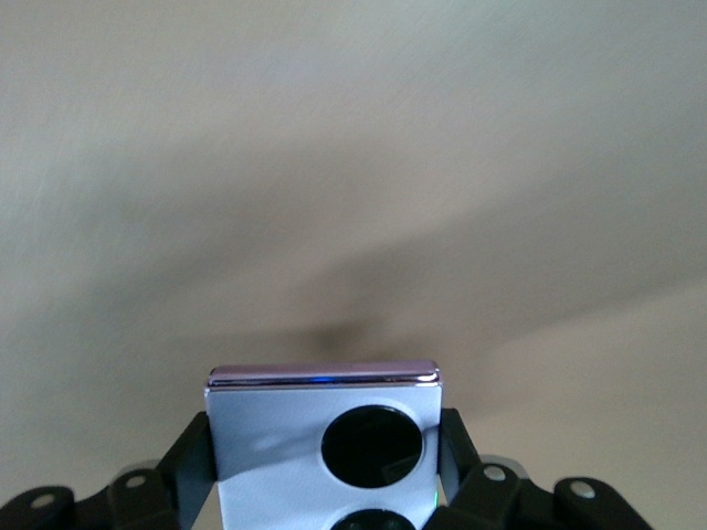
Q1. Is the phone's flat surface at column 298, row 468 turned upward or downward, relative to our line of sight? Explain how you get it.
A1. Normal (right, down, forward): x=-0.02, y=0.24, z=-0.97
Result: Down.

